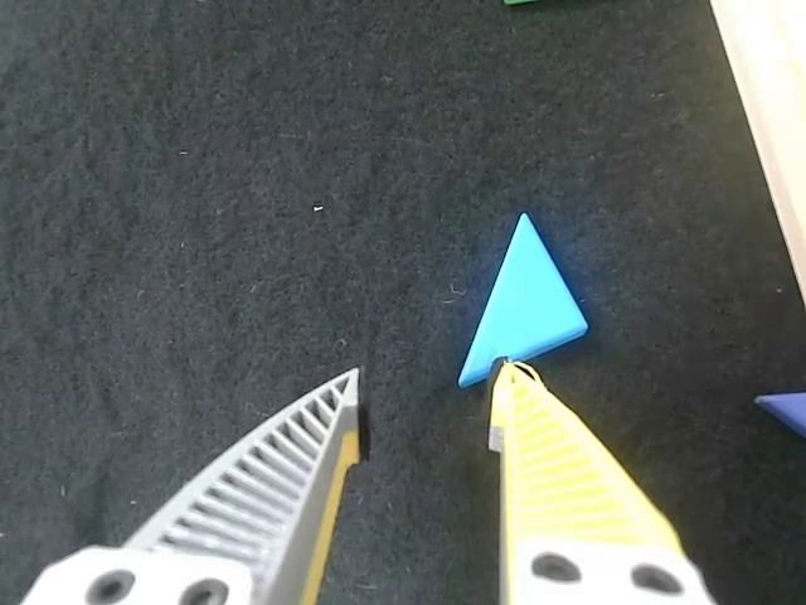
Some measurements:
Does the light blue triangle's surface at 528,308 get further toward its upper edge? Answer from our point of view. Yes.
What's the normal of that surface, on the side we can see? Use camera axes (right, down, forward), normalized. x=-0.24, y=-0.21, z=-0.95
